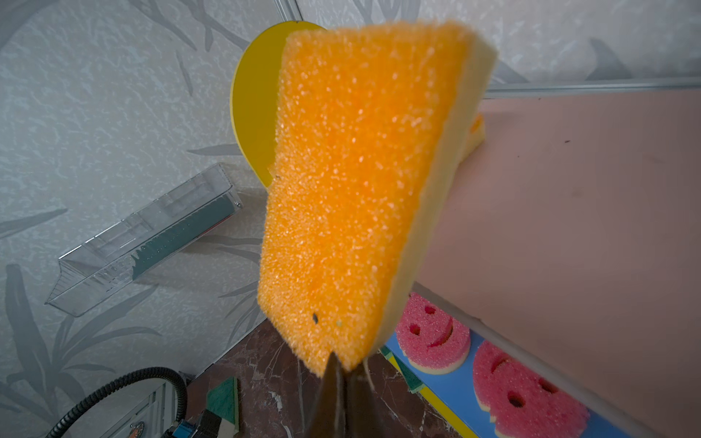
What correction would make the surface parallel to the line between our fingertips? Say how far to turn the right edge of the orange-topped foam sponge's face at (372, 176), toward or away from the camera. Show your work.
Normal (right, down, forward): x=-0.61, y=0.13, z=-0.78
Line between the fingertips: x=1.00, y=0.00, z=0.05
Result: Turn it 40 degrees away from the camera
